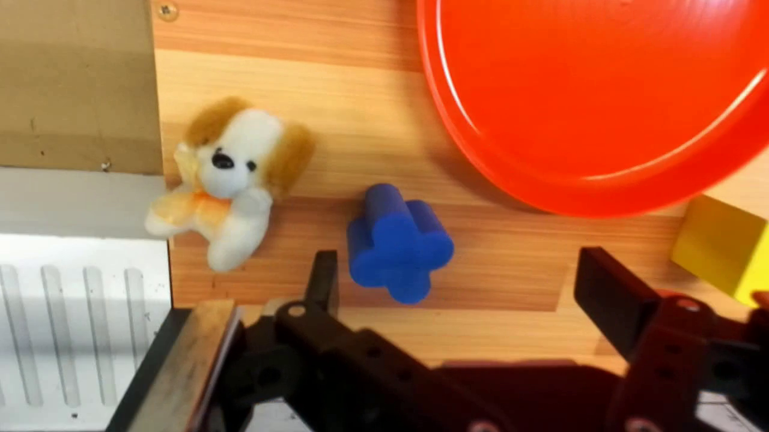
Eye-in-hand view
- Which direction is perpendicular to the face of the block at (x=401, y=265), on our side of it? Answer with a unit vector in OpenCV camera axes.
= x=0.12, y=0.34, z=-0.93
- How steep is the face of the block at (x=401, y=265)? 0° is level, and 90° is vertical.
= 2 deg
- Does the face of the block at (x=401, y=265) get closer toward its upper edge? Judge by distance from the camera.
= Yes
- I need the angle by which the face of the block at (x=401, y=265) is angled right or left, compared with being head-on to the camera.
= Right by 10 deg
